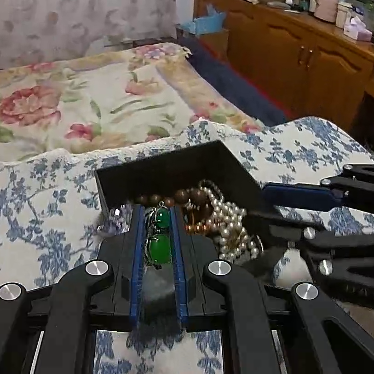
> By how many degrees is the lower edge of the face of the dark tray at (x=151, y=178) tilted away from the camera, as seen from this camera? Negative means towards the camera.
34
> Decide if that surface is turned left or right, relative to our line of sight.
Right.
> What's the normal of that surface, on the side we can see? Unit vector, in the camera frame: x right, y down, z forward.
x=0.46, y=0.54, z=-0.71
